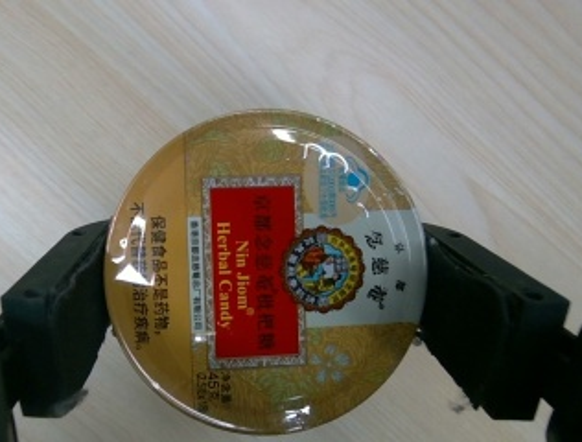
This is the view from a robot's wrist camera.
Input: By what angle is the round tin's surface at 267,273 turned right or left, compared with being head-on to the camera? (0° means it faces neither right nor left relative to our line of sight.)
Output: right by 10 degrees
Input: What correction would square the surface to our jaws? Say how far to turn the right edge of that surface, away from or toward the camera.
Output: turn it toward the camera by 4 degrees
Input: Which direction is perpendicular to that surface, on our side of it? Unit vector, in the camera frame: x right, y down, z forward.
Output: x=0.23, y=0.04, z=-0.97
